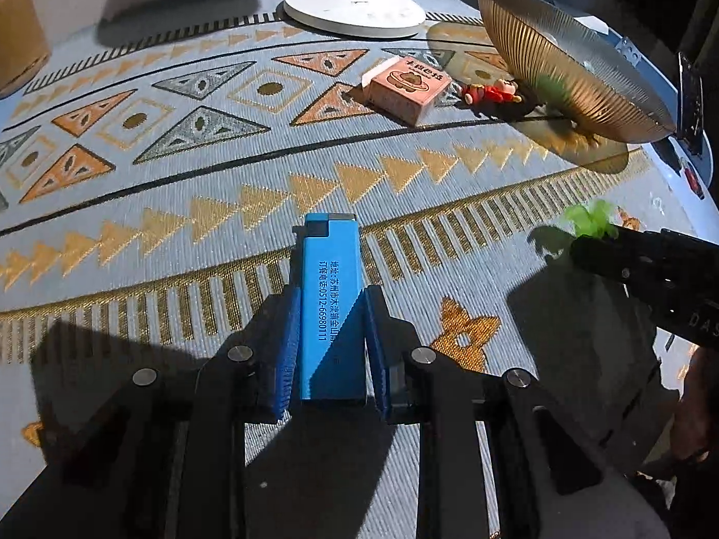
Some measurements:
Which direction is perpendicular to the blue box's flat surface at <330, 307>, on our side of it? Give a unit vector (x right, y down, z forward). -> (0.11, -0.44, -0.89)
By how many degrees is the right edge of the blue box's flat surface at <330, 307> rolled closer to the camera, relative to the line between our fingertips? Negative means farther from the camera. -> -1
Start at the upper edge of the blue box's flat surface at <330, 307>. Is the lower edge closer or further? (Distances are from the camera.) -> closer
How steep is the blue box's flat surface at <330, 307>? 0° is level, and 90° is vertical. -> 4 degrees
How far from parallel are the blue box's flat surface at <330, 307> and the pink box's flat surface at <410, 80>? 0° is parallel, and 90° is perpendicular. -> 4 degrees
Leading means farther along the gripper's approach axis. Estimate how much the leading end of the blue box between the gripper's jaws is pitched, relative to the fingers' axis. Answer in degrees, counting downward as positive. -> -38
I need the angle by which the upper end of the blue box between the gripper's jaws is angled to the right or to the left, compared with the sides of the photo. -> left by 1 degree
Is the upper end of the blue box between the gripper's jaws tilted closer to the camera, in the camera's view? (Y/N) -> N
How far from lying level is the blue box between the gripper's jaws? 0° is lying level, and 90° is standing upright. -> 3 degrees
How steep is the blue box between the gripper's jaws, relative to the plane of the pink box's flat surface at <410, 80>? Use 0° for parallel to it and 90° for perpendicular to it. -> 3 degrees
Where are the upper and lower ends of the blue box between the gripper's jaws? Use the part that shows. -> <329, 213> and <333, 403>
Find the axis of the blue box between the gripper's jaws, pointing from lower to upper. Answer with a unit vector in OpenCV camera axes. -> (-0.06, -0.90, 0.44)
